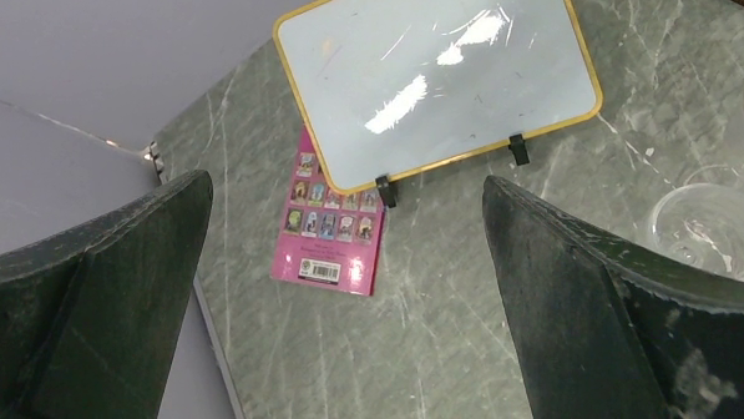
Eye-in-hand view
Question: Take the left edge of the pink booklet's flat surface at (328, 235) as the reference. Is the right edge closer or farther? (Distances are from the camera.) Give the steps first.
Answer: Normal (right, down, forward): x=-0.38, y=-0.20, z=-0.90
Result: Closer

